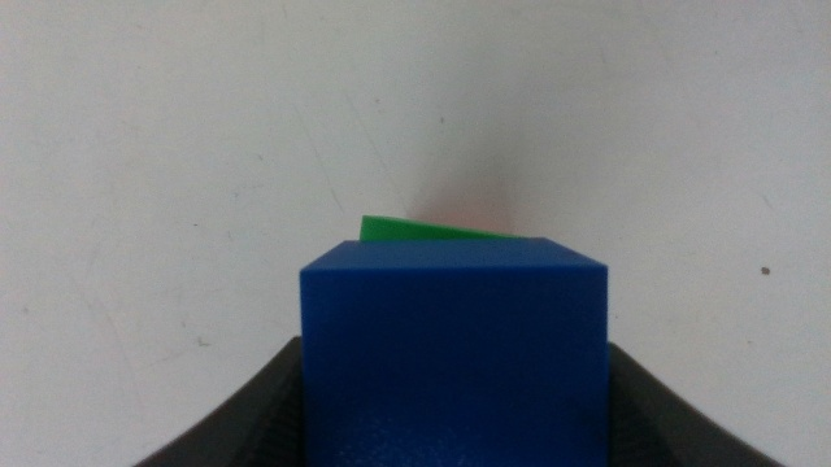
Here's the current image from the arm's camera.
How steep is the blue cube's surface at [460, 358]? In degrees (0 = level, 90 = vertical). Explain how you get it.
Normal (right, down, forward): (0.01, 0.01, -1.00)
Up: (-0.01, -0.04, -1.00)
Result: 3°
